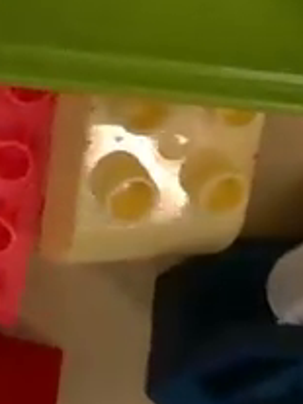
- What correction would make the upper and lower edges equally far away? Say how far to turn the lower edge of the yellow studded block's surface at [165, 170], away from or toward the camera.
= turn it 24° toward the camera
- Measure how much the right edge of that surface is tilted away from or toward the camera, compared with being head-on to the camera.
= 14° away
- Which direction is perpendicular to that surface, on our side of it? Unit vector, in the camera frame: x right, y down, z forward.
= x=0.21, y=0.43, z=-0.88
